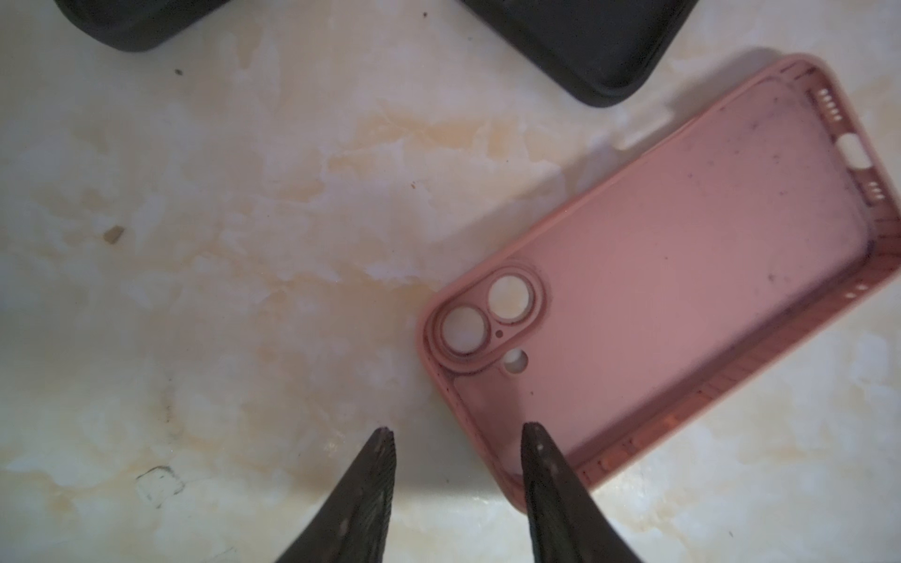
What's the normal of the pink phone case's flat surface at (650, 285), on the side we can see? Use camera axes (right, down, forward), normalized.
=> (0.01, 0.07, -1.00)
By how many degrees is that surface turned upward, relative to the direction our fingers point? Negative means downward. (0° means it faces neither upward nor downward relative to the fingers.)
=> 25
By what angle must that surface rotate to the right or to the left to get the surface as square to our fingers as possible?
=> turn it 1° left
